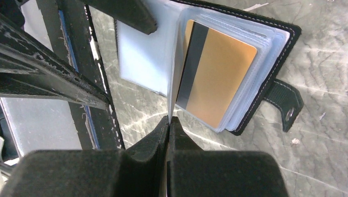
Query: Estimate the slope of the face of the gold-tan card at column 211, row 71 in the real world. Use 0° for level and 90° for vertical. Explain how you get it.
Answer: Normal (right, down, forward): (-0.53, 0.44, -0.73)
Up: (-0.54, 0.23, -0.81)
Result: 13 degrees
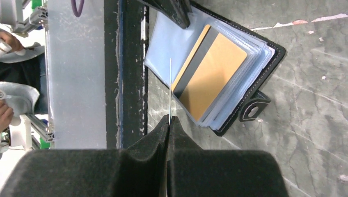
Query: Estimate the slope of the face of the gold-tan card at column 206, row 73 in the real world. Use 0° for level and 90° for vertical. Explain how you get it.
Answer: Normal (right, down, forward): (-0.69, 0.05, -0.72)
Up: (-0.67, 0.07, -0.74)
Result: 2 degrees
